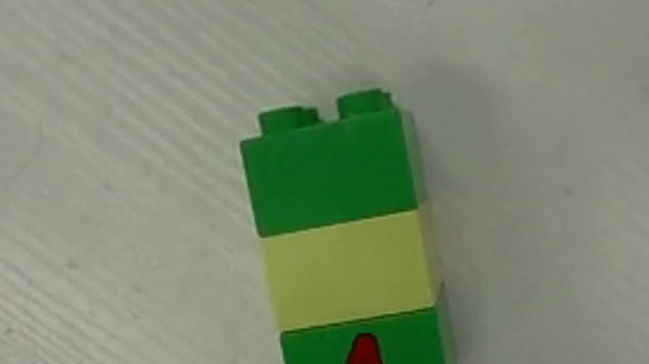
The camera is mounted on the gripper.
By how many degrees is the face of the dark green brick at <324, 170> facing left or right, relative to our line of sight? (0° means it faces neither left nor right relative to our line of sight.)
9° left.
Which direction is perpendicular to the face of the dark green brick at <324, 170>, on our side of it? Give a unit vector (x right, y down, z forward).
x=-0.17, y=0.03, z=-0.99
